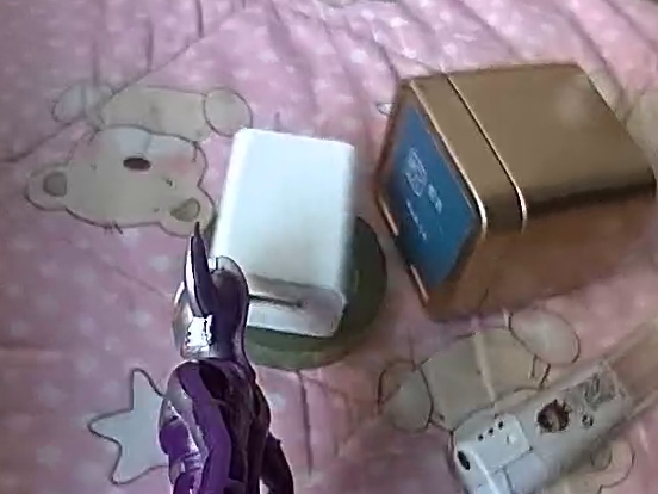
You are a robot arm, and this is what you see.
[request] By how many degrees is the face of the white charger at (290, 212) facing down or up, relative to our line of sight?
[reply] Up by 36 deg
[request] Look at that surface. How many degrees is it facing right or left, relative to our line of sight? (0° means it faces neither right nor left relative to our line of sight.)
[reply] Right by 5 deg
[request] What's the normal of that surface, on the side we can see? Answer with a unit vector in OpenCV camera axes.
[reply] (0.12, -0.55, -0.83)
